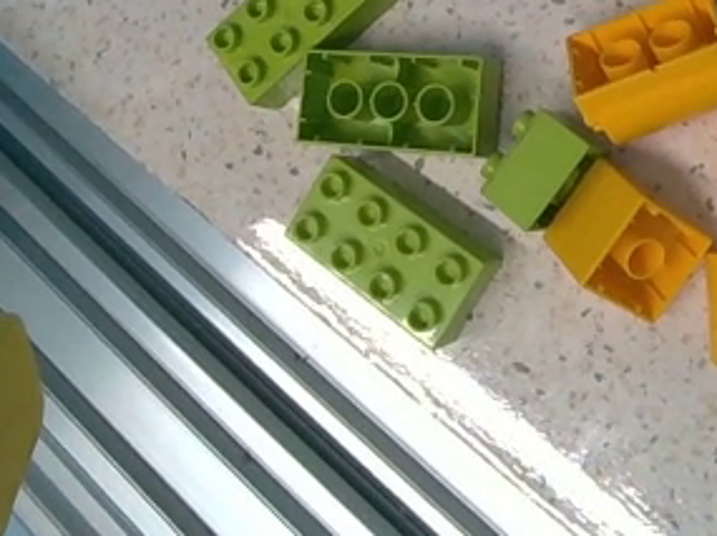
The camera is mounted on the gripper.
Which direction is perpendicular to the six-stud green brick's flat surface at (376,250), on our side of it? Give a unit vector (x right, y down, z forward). x=-0.42, y=0.05, z=-0.91
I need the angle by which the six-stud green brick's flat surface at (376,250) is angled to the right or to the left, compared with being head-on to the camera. Left by 24 degrees.
